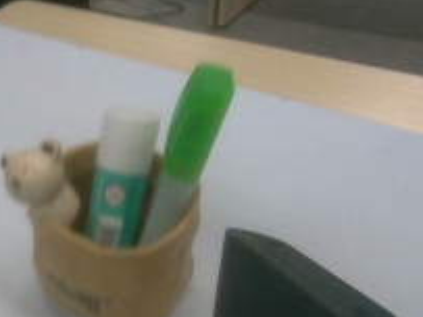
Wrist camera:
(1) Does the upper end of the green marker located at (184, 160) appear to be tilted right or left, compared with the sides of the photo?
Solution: Right
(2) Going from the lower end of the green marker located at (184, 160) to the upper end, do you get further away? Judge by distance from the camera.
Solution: No
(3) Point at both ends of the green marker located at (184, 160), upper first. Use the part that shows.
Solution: (216, 66) and (154, 247)
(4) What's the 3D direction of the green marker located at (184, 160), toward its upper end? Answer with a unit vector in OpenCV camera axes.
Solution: (0.30, -0.89, -0.34)
